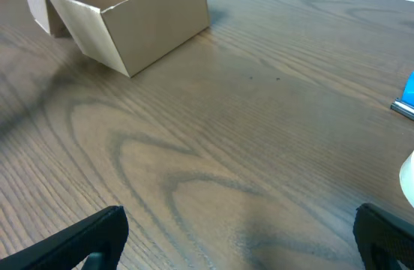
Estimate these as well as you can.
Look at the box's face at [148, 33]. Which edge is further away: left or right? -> Right
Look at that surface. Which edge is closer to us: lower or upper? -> Upper
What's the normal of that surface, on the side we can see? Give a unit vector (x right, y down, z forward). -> (0.76, 0.45, -0.46)
